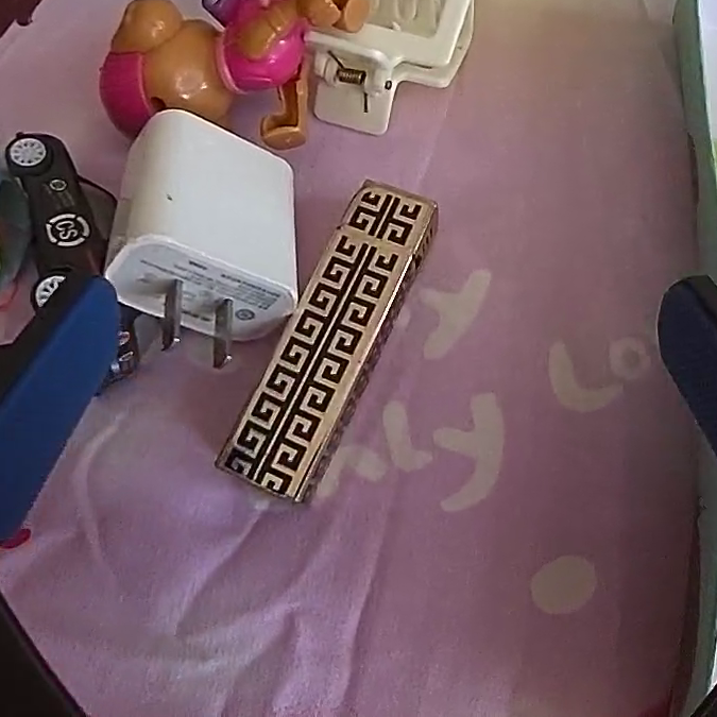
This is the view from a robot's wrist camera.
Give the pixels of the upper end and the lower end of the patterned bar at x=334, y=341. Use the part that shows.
x=399, y=186 and x=268, y=494

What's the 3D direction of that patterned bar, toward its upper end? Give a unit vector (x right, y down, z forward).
[0.36, -0.91, 0.19]

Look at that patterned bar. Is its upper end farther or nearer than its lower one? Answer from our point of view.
Farther.

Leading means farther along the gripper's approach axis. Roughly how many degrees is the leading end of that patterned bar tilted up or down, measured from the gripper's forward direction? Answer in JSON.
{"direction": "up", "degrees": 39}

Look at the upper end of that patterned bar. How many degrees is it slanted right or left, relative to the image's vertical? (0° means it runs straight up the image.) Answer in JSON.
{"direction": "right", "degrees": 23}

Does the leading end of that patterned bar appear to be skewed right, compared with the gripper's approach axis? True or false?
True.

